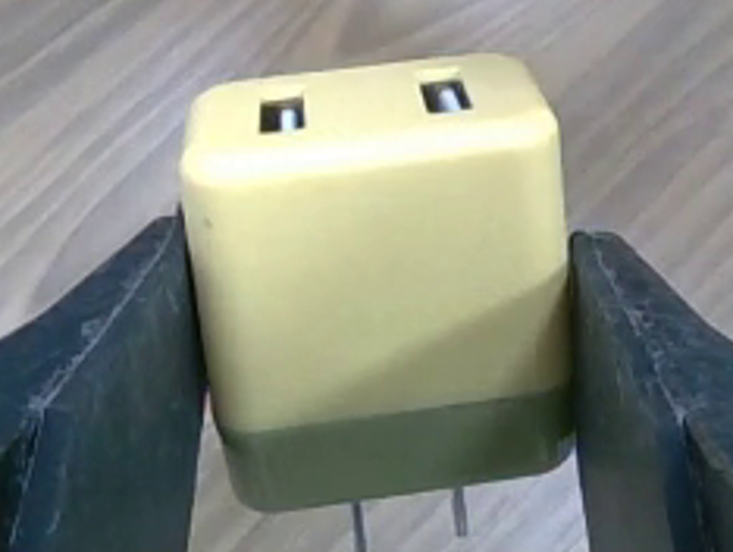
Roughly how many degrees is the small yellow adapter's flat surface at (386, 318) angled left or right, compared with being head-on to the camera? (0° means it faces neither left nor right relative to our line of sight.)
6 degrees right
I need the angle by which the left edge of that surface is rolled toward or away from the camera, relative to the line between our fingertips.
8 degrees toward the camera
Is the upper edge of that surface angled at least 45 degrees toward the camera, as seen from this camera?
no
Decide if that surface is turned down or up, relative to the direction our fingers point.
up
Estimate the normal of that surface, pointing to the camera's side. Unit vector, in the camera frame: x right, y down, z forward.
(0.08, 0.42, -0.90)
